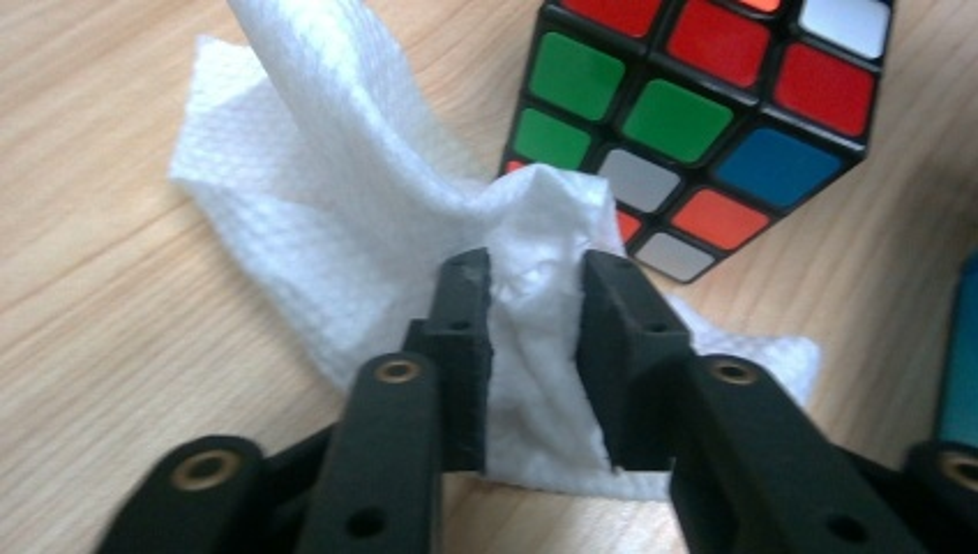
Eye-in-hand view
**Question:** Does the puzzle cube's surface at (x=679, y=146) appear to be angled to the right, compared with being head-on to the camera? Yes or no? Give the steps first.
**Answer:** Normal (right, down, forward): (-0.44, 0.79, -0.42)
Result: No

